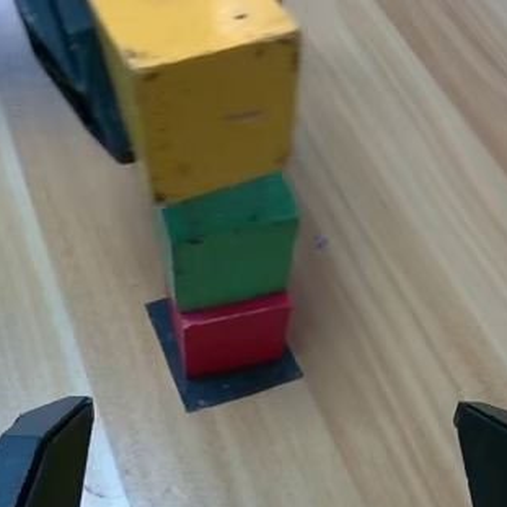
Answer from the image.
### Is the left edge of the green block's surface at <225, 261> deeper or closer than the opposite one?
closer

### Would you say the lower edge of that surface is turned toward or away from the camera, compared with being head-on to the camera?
away from the camera

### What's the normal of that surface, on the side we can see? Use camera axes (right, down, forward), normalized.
(0.27, 0.73, -0.62)

